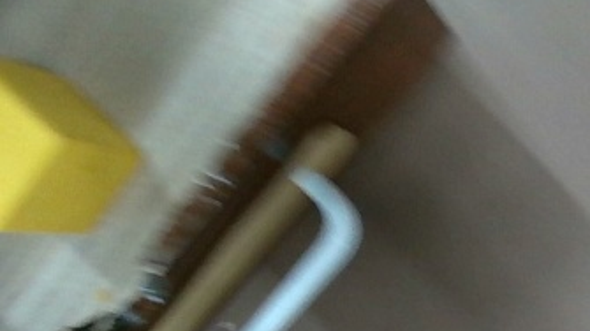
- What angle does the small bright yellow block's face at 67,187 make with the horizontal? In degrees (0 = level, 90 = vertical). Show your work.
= Normal (right, down, forward): x=0.68, y=0.62, z=-0.39
Up: x=-0.46, y=-0.11, z=-0.88
Result: 88 degrees
